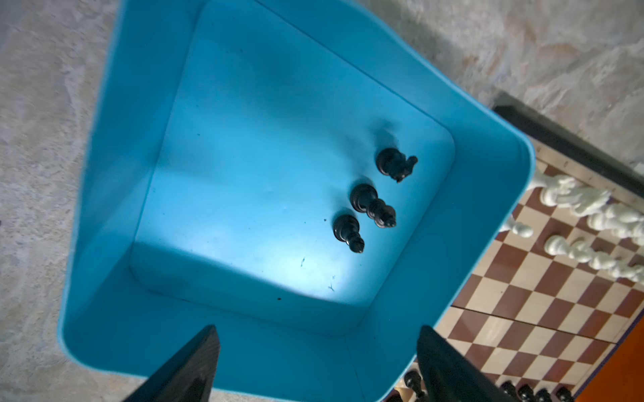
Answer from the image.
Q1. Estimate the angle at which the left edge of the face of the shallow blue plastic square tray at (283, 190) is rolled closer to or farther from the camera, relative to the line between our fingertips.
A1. closer by 9 degrees

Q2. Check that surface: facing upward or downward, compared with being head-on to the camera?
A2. down

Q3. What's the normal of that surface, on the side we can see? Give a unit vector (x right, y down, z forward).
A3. [0.18, 0.29, -0.94]

